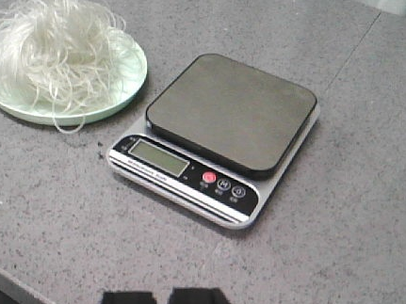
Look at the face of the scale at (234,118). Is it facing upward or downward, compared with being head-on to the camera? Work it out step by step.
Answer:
Normal (right, down, forward): [0.15, -0.70, -0.70]
Result: up
